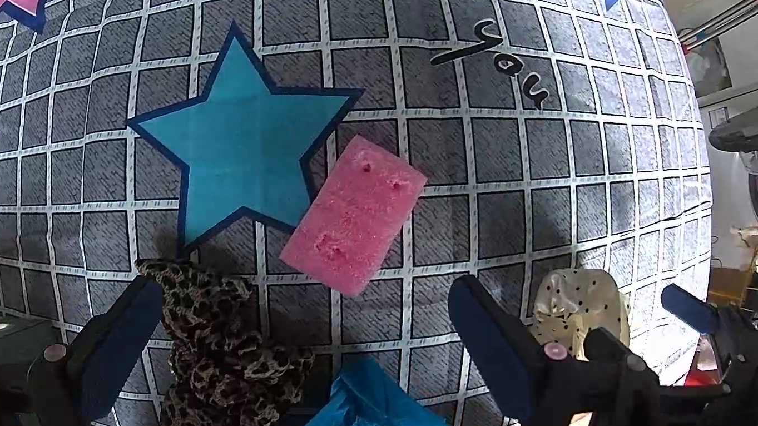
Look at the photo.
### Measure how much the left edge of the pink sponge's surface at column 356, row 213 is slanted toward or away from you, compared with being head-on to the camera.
7 deg toward

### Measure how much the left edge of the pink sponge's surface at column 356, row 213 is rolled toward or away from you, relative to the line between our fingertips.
2 deg away

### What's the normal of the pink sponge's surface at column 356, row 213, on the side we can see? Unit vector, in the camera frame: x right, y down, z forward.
[0.19, 0.03, -0.98]

